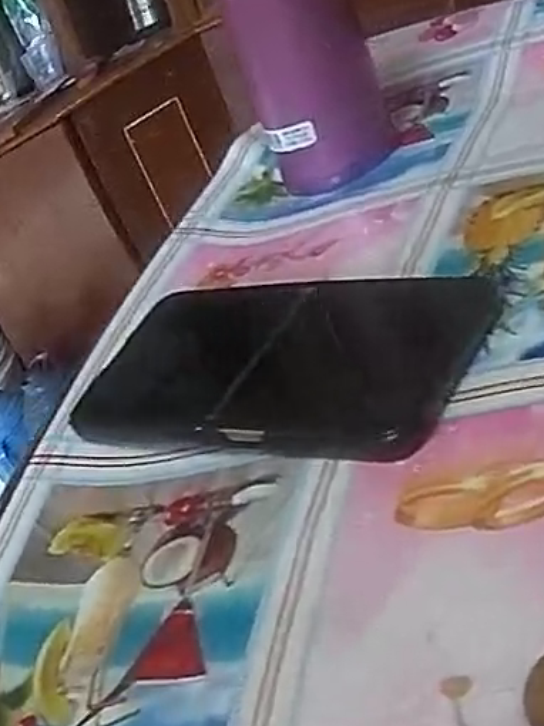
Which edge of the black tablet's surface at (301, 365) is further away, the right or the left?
The left edge
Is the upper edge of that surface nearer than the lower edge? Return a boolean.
False
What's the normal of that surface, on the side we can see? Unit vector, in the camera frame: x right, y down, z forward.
x=-0.43, y=-0.73, z=-0.53
